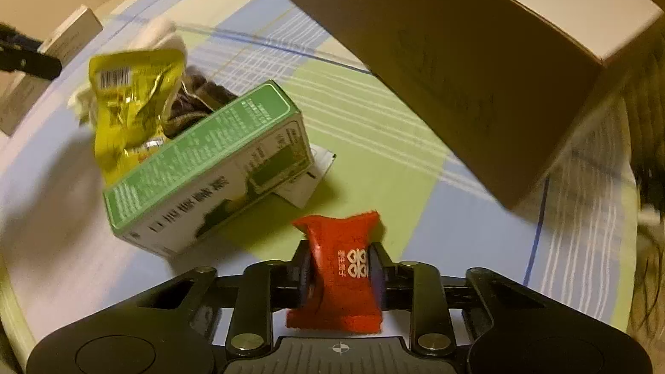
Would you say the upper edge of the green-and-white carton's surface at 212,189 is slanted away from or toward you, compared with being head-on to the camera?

Toward me

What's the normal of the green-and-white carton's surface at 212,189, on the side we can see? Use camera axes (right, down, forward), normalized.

(0.57, 0.73, -0.38)

